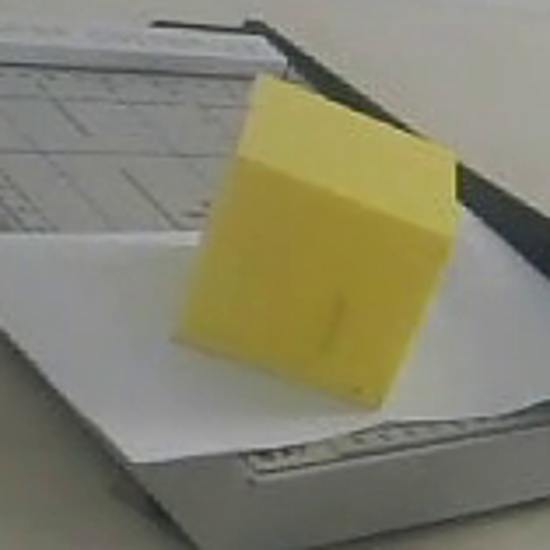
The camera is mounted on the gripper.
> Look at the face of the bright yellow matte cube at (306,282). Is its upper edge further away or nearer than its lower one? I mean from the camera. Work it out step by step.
Normal (right, down, forward): [-0.09, 0.46, -0.88]
Result: nearer
